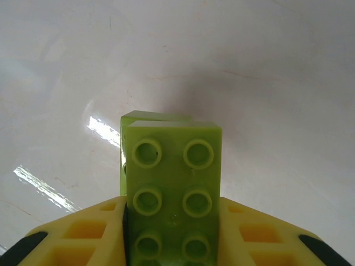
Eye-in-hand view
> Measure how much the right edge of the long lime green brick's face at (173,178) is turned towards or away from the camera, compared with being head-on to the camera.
2° towards
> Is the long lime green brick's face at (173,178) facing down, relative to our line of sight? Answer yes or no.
yes
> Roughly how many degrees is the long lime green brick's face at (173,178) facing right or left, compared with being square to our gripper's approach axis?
2° left
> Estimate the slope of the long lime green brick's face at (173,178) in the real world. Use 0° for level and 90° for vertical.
10°
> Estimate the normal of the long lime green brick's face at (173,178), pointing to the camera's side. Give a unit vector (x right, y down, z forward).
[-0.01, 0.15, -0.99]
